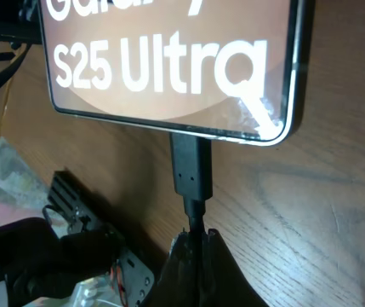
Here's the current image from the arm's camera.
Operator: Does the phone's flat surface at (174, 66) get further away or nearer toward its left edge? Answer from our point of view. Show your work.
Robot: Normal (right, down, forward): (-0.57, 0.22, -0.79)
Result: further away
